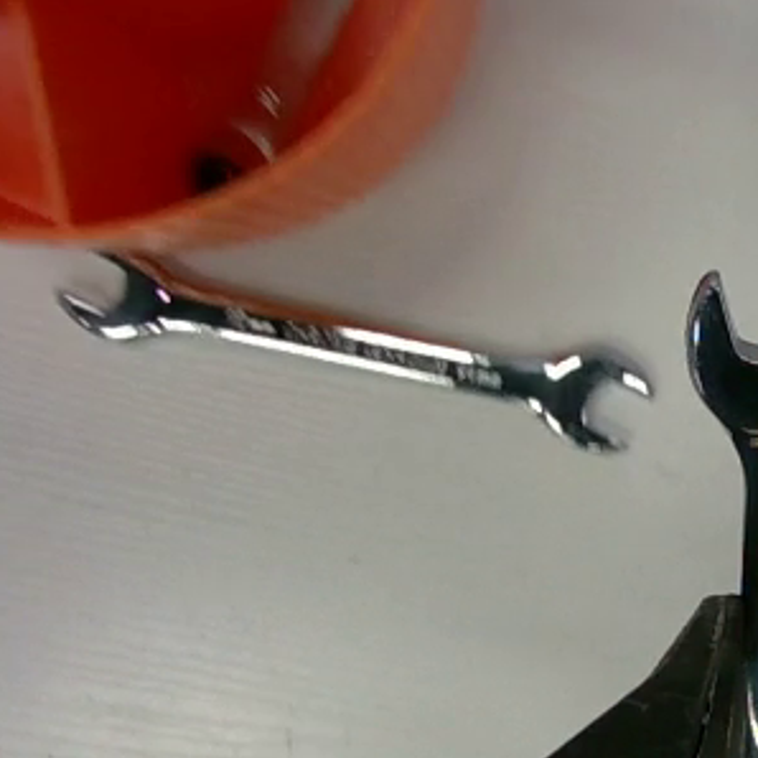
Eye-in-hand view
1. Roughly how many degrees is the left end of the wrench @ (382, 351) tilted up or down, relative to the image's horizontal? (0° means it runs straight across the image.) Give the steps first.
Ends: left (62, 280); right (647, 409)
Result: up by 12 deg
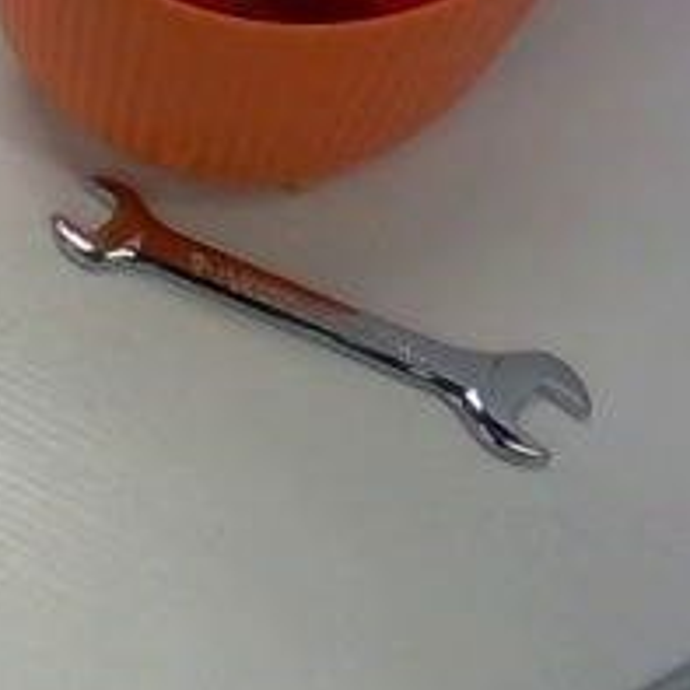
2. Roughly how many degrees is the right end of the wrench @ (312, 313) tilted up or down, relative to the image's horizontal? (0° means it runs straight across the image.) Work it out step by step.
Ends: right (580, 431); left (60, 203)
Result: down by 24 deg
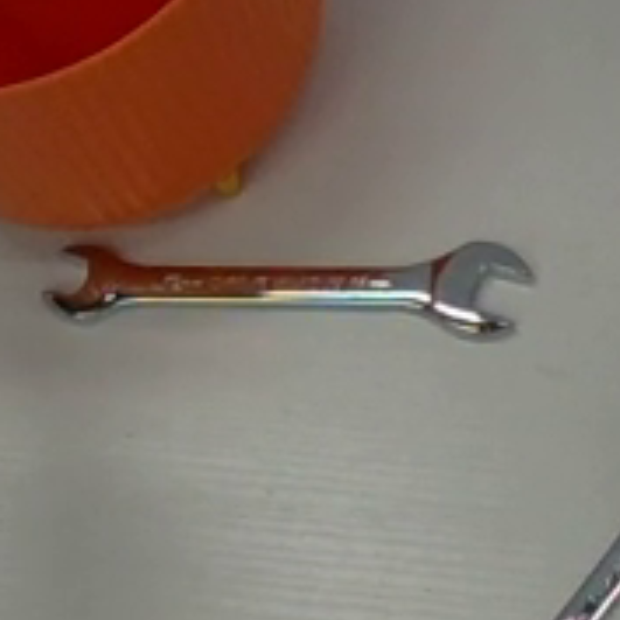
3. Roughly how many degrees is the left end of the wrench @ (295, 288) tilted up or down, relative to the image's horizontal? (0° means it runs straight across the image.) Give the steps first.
Ends: left (49, 285); right (533, 293)
Result: up by 1 deg
